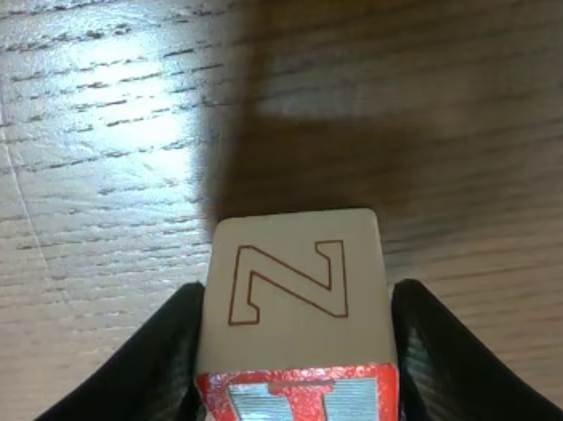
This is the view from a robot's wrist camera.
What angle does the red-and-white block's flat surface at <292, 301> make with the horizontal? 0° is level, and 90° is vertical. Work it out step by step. Normal (right, down, forward): x=-0.12, y=-0.56, z=-0.82
Up: x=-0.02, y=0.72, z=-0.69
Result: 80 degrees
